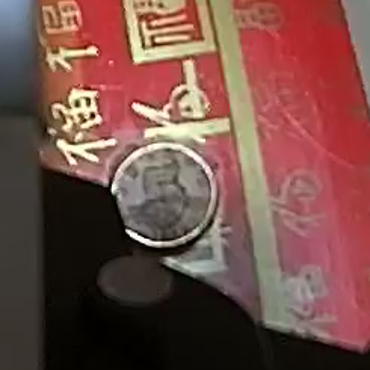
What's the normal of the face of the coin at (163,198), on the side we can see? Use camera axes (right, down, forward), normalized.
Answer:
[0.05, -0.12, -0.99]
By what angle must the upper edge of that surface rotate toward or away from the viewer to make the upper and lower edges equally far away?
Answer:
Turn it toward the viewer by 6 degrees
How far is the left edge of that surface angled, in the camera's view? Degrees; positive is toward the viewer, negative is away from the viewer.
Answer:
1
